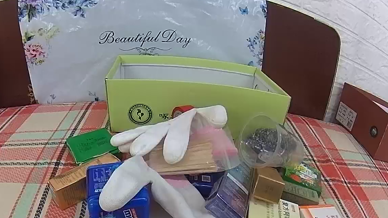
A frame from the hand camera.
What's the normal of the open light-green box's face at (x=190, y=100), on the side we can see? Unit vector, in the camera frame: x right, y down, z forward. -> [0.12, 0.43, -0.89]
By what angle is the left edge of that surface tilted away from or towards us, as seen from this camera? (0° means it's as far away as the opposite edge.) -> towards by 7 degrees
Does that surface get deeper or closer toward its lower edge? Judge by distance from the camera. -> deeper
